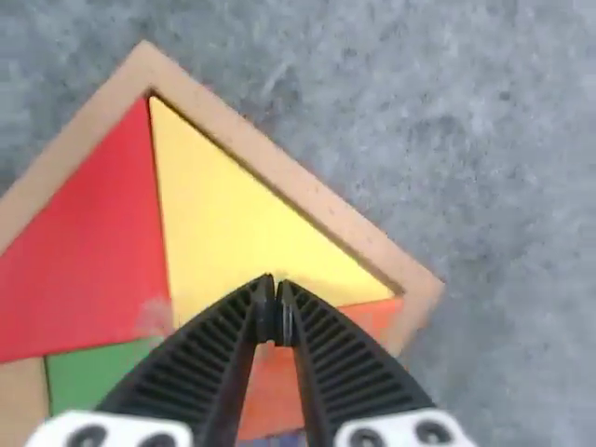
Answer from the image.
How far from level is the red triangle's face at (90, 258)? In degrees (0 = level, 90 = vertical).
2 degrees
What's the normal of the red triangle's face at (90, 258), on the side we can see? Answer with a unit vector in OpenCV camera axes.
[0.17, -0.04, -0.98]
